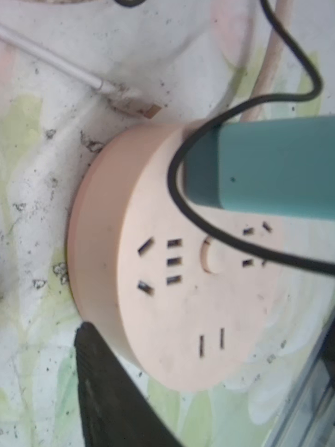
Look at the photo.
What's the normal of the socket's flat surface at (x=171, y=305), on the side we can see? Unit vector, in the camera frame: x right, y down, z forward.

[0.78, 0.14, -0.62]

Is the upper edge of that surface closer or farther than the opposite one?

Closer.

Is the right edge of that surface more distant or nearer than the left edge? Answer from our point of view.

More distant.

